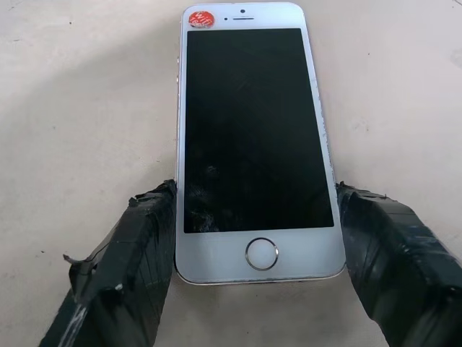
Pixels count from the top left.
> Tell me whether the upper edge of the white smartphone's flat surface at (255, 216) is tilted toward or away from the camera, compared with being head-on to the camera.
away
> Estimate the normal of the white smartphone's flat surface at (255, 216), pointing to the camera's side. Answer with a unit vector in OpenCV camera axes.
[-0.02, -0.35, -0.94]
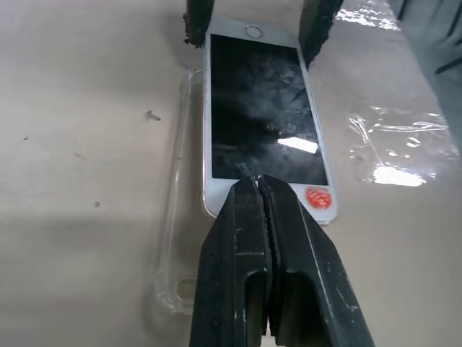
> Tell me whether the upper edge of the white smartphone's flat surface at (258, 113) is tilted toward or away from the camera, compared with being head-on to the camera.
away
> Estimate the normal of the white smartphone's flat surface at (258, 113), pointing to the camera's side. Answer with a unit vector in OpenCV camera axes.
[0.21, -0.46, -0.86]
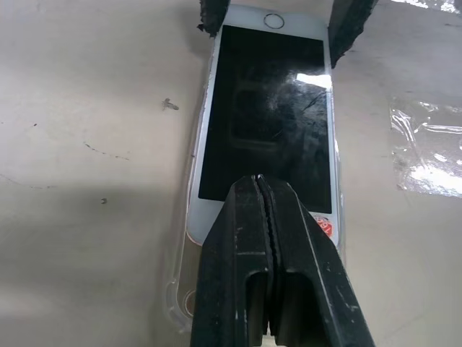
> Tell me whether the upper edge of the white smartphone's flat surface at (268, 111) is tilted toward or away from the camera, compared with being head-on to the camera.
away
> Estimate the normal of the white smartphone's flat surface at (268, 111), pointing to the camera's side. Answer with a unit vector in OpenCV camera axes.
[0.08, -0.35, -0.93]
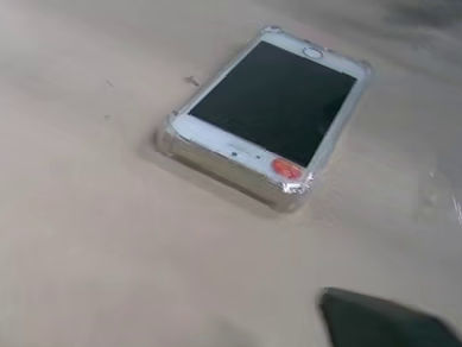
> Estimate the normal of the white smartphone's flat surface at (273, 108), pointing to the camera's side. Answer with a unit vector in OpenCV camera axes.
[0.30, -0.76, -0.58]
